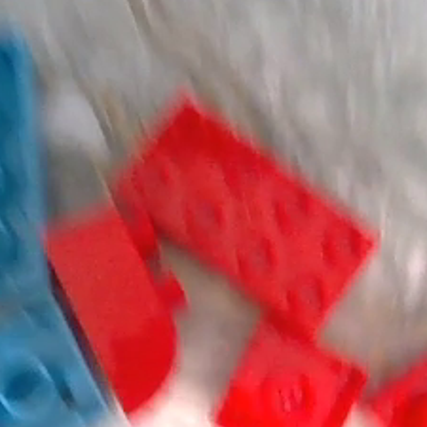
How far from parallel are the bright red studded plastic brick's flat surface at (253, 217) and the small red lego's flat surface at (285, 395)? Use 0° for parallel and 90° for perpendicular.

5 degrees

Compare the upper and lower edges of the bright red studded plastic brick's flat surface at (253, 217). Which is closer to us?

lower

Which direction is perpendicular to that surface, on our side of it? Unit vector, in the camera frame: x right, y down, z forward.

[0.06, -0.17, -0.98]

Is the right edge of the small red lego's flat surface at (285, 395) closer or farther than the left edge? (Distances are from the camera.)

farther

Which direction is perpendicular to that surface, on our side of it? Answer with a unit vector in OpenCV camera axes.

[0.14, -0.19, -0.97]

